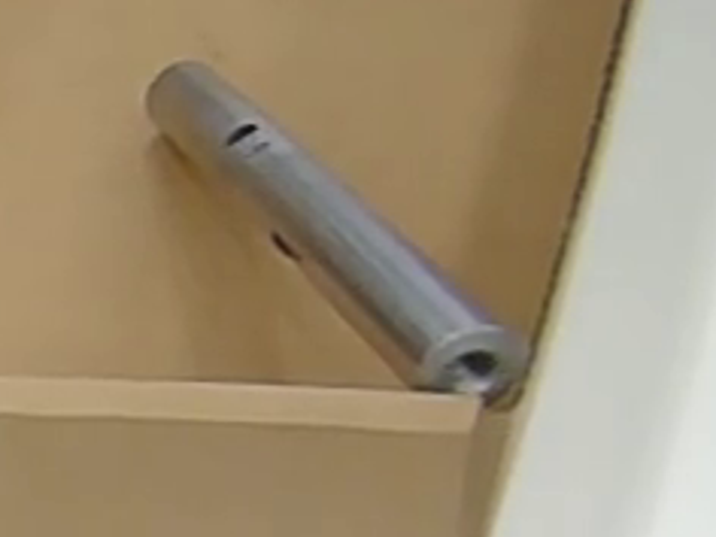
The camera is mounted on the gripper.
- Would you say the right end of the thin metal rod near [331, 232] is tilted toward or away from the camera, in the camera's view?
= toward
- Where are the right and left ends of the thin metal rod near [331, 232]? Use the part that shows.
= [500, 403] and [162, 73]
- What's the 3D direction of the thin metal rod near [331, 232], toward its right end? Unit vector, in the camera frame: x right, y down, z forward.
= (0.37, 0.41, -0.83)
